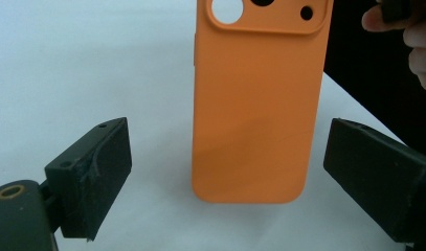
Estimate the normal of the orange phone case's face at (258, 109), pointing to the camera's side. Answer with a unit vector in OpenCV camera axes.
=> x=0.07, y=0.26, z=-0.96
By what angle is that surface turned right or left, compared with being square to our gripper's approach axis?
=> Right by 2°.
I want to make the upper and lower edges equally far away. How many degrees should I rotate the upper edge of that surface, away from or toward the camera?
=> Turn it away from the camera by 11°.
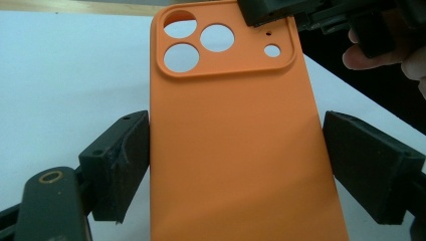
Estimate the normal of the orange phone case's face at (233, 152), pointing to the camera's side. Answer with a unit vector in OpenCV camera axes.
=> x=0.00, y=-0.32, z=-0.95
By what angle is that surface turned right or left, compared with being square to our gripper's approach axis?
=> 0°.
